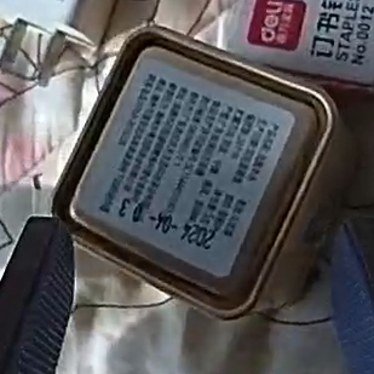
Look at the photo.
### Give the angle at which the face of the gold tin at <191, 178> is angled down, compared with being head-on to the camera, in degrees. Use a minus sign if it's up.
-7

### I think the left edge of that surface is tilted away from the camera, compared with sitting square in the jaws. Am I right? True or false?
True

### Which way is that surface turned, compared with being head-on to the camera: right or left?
Left

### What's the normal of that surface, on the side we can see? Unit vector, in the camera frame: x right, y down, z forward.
[-0.27, -0.10, -0.96]

